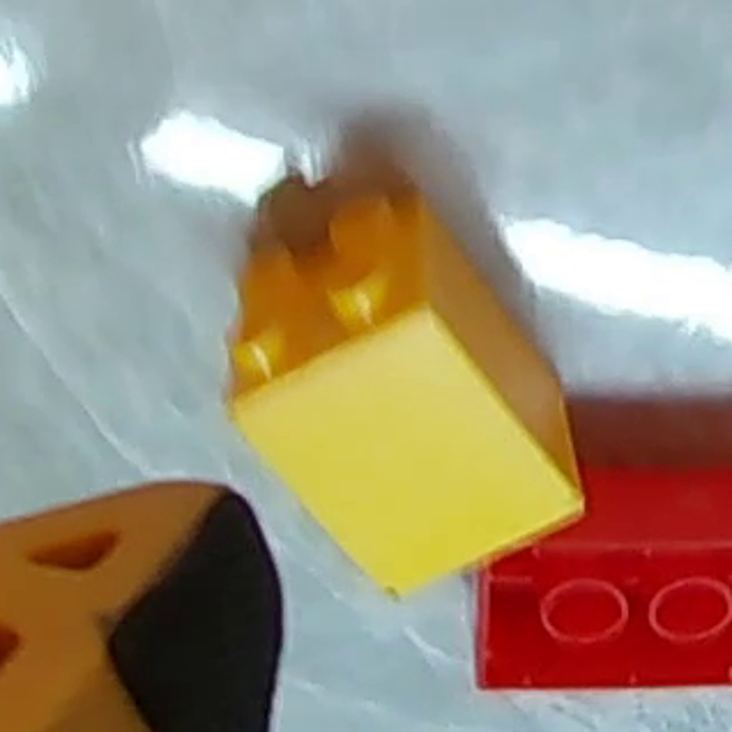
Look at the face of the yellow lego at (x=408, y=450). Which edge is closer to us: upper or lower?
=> Upper
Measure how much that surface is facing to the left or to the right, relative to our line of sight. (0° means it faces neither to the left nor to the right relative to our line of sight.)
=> 4 degrees left
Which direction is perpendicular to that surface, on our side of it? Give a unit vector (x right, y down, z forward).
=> (-0.09, 0.56, -0.82)
